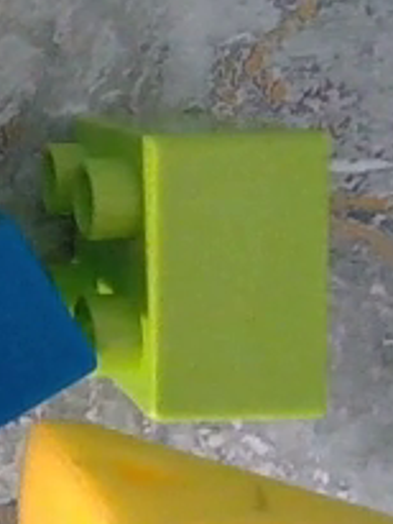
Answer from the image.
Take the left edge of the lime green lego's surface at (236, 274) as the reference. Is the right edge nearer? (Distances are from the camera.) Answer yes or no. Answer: no
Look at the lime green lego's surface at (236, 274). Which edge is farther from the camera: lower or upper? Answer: lower
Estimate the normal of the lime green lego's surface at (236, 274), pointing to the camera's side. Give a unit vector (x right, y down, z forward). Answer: x=0.36, y=0.21, z=-0.91
